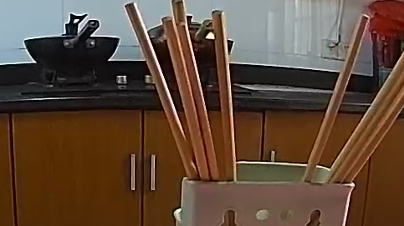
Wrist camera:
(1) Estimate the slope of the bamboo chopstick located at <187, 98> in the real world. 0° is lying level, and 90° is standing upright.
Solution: 64 degrees
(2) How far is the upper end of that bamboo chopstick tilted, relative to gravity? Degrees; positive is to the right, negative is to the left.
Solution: -14
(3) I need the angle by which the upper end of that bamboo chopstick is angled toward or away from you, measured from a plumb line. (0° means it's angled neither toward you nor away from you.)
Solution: 22 degrees toward
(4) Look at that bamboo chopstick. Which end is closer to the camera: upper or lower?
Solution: upper
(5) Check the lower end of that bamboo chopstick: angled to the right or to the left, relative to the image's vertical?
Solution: right
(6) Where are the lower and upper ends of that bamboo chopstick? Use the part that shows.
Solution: <204, 180> and <167, 16>
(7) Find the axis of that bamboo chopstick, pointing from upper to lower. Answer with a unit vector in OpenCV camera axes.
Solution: x=0.17, y=0.87, z=0.46
